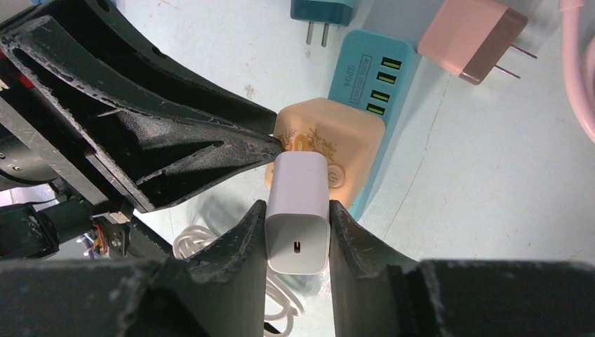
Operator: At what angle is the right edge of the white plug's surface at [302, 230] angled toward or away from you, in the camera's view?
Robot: Toward by 3°
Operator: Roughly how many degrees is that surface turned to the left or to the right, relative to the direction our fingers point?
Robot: Left by 2°
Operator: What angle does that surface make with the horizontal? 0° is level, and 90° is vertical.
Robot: 30°
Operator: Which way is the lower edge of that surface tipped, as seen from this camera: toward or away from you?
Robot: Away
